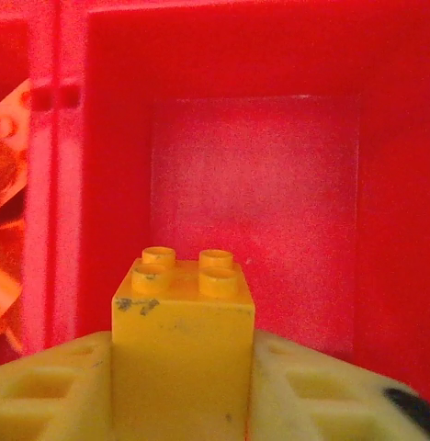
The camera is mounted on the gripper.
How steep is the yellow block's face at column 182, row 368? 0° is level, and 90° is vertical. 10°
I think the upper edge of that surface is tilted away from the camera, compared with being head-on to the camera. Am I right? no
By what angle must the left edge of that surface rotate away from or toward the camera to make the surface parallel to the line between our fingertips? turn it 2° toward the camera
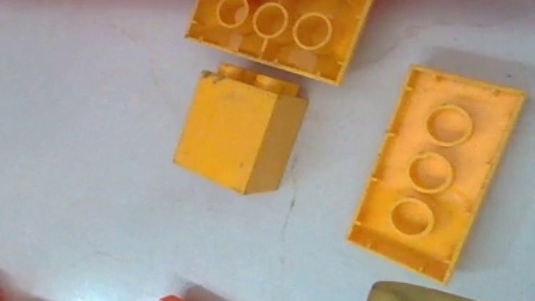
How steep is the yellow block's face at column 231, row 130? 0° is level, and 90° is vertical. 1°
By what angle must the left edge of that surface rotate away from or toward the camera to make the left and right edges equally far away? turn it 25° toward the camera
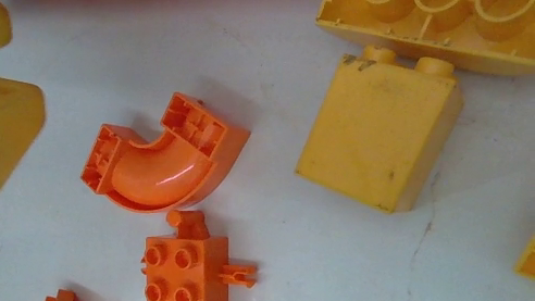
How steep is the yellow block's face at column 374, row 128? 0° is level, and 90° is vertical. 1°
